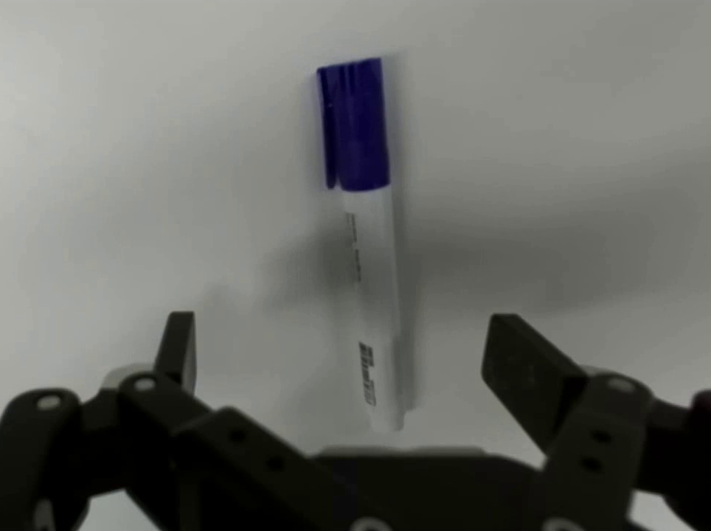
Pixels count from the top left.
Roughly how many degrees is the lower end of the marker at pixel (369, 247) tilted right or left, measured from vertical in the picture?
Right by 5°
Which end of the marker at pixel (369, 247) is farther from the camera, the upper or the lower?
The lower end
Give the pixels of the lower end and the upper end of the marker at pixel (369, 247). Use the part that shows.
(386, 431) and (351, 61)
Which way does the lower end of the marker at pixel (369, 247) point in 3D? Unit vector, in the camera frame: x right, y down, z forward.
x=0.10, y=0.90, z=0.42
